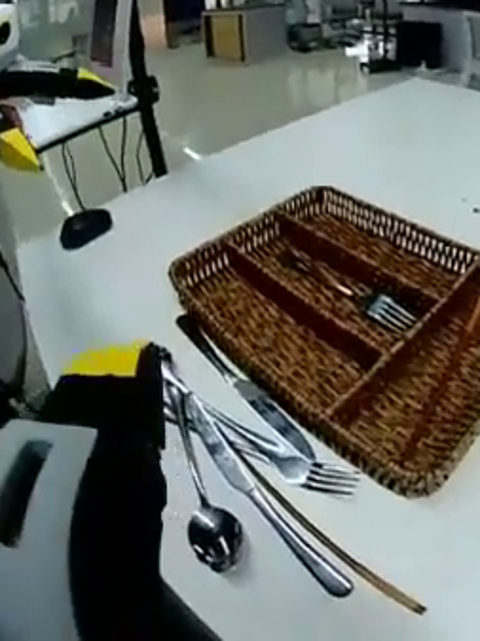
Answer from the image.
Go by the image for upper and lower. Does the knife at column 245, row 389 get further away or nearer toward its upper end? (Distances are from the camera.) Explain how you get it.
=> Ends: upper column 179, row 316; lower column 319, row 456
Axis, lower to upper (right, down, forward): [-0.56, -0.53, 0.64]
Result: further away
